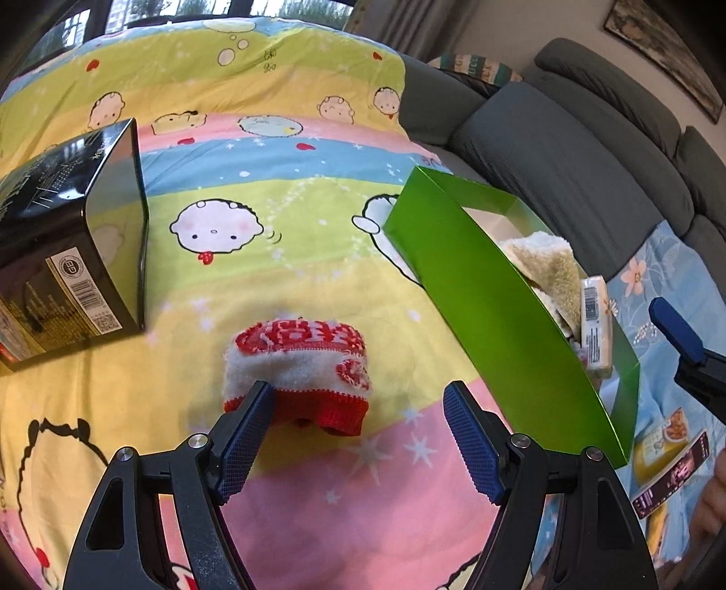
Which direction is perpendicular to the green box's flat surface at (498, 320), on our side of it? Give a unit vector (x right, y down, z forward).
[-0.83, 0.16, -0.53]
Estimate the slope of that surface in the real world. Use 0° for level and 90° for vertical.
88 degrees
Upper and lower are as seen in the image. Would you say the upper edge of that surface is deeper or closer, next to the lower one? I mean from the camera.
closer
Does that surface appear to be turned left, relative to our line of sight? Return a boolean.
true
